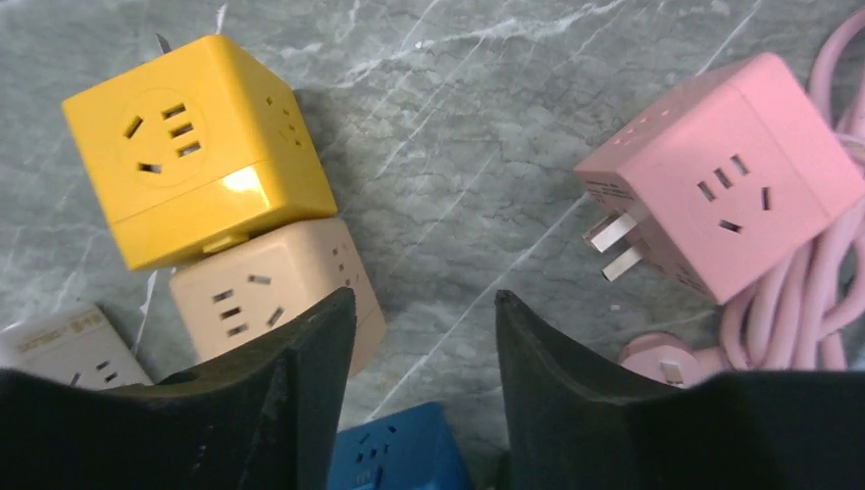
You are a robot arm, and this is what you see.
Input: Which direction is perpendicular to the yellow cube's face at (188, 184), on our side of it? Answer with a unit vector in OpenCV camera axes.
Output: [-0.10, 0.08, -0.99]
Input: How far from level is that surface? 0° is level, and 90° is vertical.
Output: 7°
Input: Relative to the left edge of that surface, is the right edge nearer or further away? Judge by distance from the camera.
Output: Nearer
